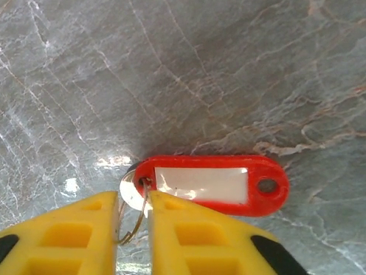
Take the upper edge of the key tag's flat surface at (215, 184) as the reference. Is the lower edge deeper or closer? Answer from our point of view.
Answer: Deeper
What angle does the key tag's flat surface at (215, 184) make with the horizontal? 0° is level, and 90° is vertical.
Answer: 2°
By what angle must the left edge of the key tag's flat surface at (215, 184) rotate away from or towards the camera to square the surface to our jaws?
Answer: Turn it towards the camera by 20°
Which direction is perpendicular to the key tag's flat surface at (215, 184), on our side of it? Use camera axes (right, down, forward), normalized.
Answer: [-0.18, 0.36, -0.91]
